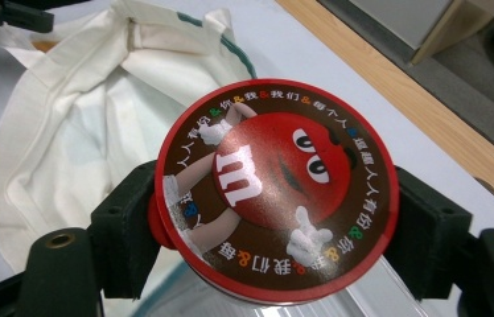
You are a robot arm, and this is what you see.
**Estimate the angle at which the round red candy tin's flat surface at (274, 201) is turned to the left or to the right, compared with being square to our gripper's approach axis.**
to the right by 1°

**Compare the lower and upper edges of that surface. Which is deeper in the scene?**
the upper edge

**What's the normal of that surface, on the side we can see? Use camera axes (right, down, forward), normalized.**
(0.04, -0.43, -0.90)

